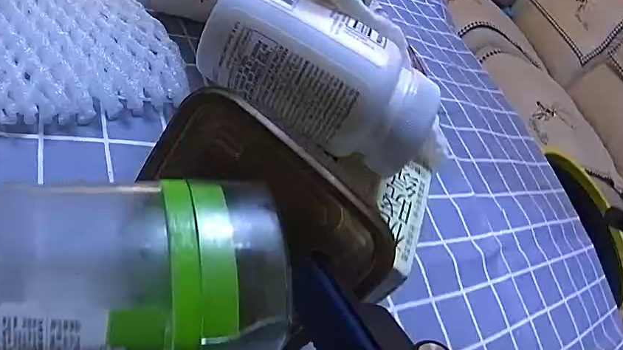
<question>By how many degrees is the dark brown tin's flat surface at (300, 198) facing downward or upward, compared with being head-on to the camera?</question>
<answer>17 degrees down</answer>
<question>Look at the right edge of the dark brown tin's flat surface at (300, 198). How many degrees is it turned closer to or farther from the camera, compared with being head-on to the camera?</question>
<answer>19 degrees closer</answer>
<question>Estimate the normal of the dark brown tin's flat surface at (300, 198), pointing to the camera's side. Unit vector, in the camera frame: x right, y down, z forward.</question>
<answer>x=-0.28, y=0.24, z=-0.93</answer>
